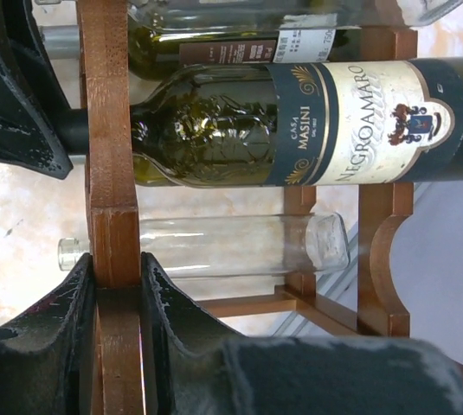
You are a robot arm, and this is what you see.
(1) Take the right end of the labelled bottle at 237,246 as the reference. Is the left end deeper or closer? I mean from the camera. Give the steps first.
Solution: Ends: left 140,248; right 348,244
Axis, right to left (right, down, forward): [-0.99, 0.03, -0.14]
Result: Closer.
